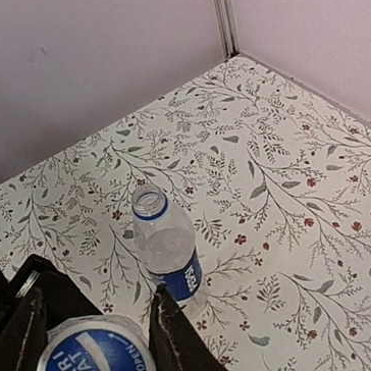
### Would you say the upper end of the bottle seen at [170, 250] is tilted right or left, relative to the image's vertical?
Left

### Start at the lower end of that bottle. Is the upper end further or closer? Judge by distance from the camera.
Closer

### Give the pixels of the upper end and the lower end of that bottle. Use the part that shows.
[140, 185] and [199, 314]

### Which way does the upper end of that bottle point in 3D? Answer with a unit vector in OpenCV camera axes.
(-0.24, -0.69, -0.68)

